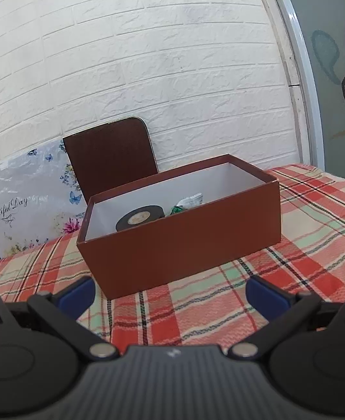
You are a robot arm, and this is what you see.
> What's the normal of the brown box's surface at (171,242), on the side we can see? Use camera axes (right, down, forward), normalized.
(0.20, 0.42, -0.88)
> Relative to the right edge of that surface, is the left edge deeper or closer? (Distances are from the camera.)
closer
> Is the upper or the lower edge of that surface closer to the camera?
the upper edge
